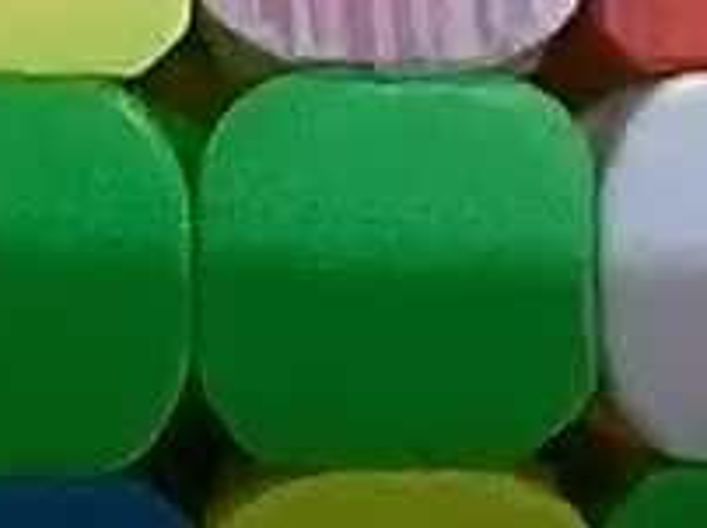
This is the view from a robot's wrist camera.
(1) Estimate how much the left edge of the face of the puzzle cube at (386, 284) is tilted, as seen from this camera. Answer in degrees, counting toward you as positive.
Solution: 5
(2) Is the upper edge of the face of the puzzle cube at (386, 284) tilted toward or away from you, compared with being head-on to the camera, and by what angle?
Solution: toward me by 2 degrees
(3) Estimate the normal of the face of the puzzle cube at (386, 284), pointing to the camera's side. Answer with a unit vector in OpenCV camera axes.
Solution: (0.07, 0.03, -1.00)
